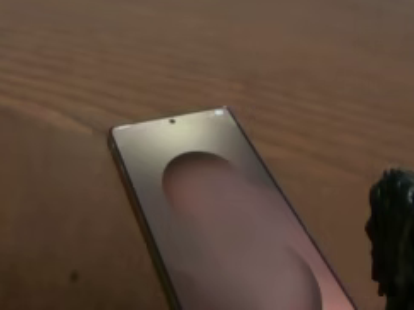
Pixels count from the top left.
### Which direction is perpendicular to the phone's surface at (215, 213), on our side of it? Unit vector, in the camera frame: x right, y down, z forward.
[0.19, -0.64, -0.74]

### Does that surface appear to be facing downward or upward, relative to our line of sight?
up

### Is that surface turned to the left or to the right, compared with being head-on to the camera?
right

